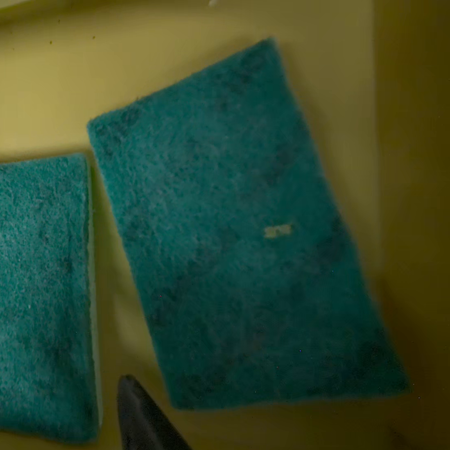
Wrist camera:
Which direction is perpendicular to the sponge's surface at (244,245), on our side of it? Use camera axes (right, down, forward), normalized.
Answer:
(0.23, -0.03, -0.97)
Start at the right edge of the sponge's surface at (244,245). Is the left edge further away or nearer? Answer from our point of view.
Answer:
Nearer.
